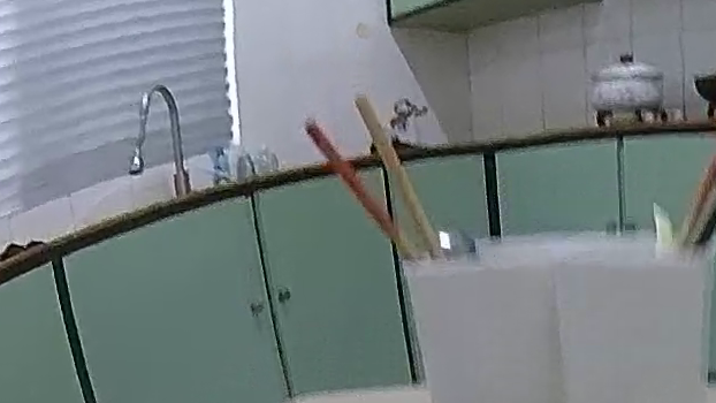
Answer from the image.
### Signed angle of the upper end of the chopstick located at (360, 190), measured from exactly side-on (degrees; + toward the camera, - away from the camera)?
0

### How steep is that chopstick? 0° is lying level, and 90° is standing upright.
62°

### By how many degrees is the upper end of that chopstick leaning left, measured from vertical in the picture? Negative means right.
38

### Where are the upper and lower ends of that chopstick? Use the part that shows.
(306, 121) and (414, 262)

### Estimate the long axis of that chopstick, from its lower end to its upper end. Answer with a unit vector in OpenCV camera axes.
[-0.61, -0.79, -0.01]

